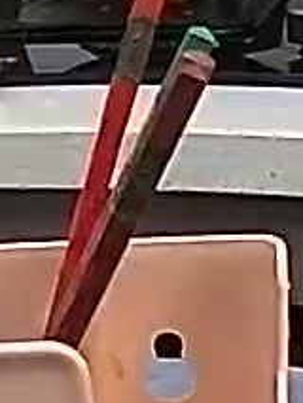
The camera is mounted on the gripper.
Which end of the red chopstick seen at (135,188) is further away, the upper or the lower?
Lower.
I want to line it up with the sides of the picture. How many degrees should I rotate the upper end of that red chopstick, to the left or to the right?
Turn it 26° left.
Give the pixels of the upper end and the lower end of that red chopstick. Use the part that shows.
(210,34) and (62,345)
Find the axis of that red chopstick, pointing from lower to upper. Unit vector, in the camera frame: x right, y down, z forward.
[0.37, -0.77, -0.52]
